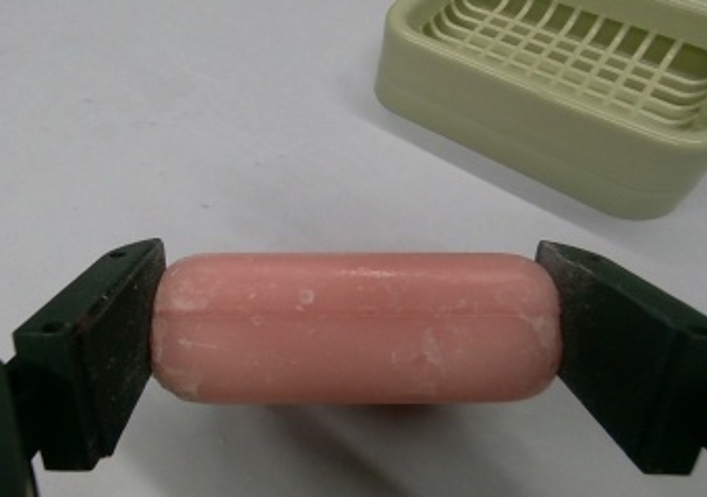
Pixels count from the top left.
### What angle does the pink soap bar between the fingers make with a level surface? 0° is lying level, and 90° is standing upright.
3°

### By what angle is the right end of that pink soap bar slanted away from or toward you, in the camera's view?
away from me by 5°

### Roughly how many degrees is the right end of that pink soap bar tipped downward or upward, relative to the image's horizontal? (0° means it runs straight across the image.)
downward by 1°

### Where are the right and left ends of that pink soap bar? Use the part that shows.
<560, 334> and <152, 328>

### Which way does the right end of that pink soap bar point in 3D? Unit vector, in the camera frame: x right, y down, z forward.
[1.00, 0.01, 0.08]

